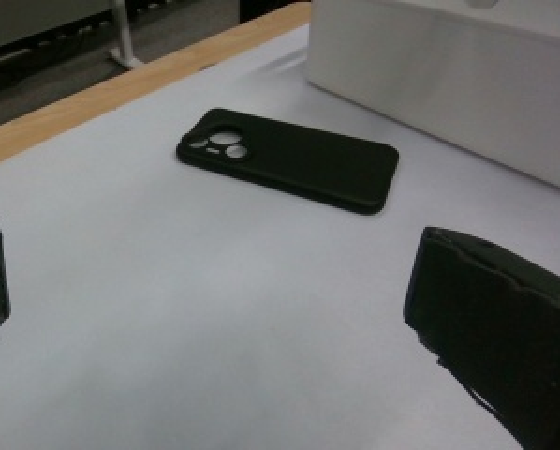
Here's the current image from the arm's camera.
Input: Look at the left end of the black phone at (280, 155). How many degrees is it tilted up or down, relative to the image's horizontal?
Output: 15° up
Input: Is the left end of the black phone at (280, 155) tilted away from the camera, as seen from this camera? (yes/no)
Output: yes
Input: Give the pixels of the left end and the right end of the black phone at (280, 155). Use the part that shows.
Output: (181, 129) and (390, 184)
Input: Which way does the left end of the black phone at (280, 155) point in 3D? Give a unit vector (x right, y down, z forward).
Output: [-0.94, -0.32, 0.15]
